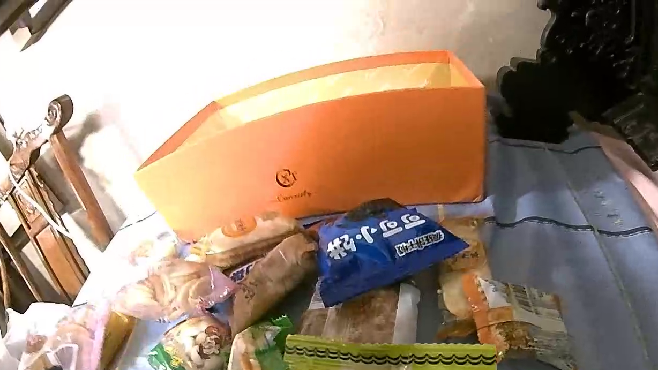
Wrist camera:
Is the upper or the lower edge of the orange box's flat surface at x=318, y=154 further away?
lower
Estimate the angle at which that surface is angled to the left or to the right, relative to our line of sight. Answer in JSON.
{"direction": "left", "degrees": 11}
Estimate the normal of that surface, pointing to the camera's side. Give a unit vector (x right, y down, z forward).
(-0.14, 0.55, -0.83)
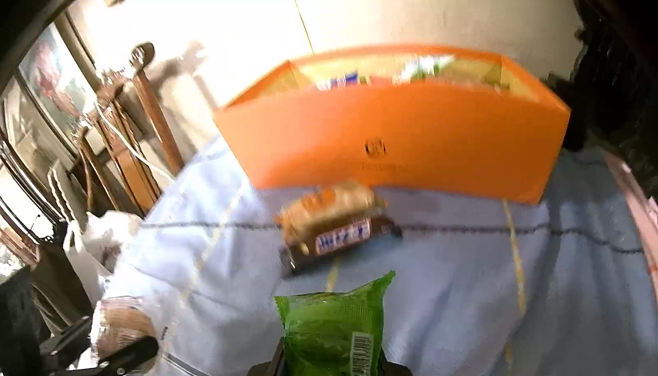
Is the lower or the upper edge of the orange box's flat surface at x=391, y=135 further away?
lower
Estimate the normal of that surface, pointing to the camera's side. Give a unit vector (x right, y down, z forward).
(-0.25, 0.68, -0.69)
